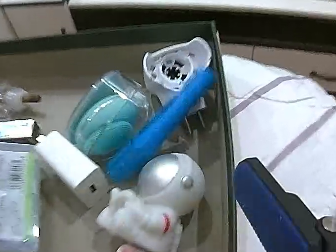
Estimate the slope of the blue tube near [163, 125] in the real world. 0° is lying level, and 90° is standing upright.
9°
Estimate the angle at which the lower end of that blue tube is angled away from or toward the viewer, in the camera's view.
toward by 14°
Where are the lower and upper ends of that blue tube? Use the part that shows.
[111, 181] and [212, 67]
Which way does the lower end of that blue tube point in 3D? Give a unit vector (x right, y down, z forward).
[-0.64, 0.73, -0.23]
